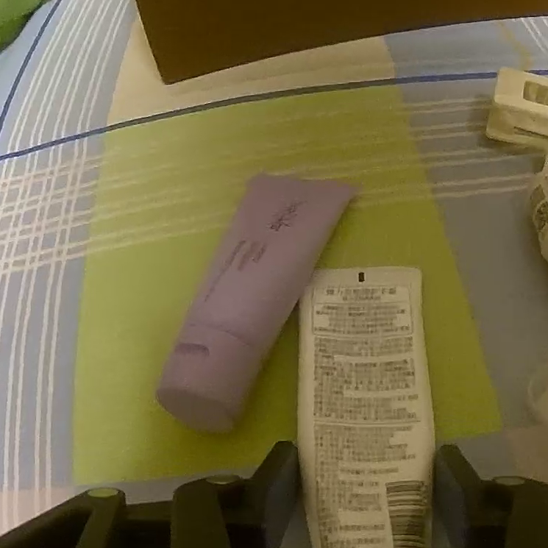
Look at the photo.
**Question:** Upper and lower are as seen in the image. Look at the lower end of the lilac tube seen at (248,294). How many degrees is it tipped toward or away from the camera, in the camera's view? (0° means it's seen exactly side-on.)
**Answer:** Toward by 37°

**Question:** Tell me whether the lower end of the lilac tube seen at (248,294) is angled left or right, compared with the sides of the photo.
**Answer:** Left

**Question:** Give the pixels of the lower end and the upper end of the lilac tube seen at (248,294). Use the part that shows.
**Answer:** (186,425) and (316,165)

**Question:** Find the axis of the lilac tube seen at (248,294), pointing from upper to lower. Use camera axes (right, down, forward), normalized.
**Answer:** (-0.35, 0.72, -0.60)

